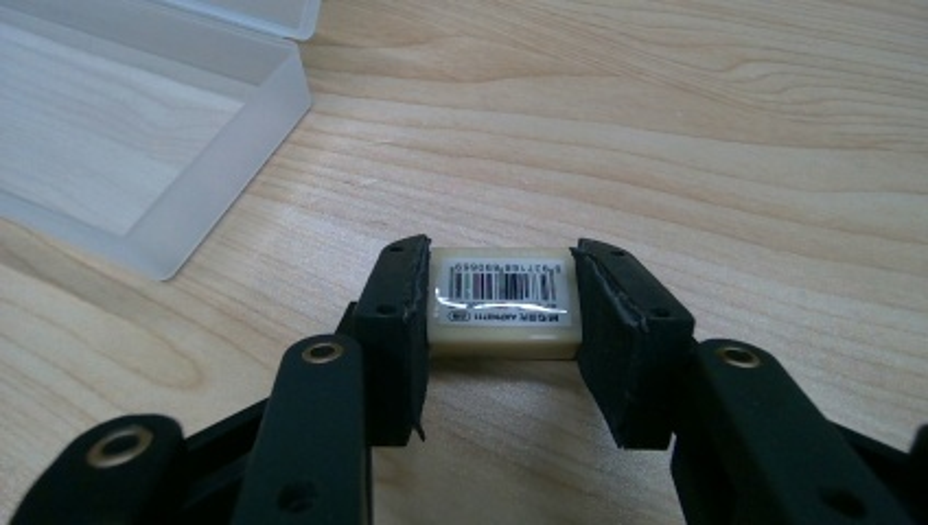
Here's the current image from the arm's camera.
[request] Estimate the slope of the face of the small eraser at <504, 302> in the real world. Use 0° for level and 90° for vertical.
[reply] 7 degrees.
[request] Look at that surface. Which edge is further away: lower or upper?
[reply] Upper.
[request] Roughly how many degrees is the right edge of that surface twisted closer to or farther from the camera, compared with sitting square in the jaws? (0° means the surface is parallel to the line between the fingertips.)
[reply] 0 degrees.
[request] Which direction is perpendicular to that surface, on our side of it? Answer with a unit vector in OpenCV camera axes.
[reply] x=0.01, y=-0.59, z=-0.81
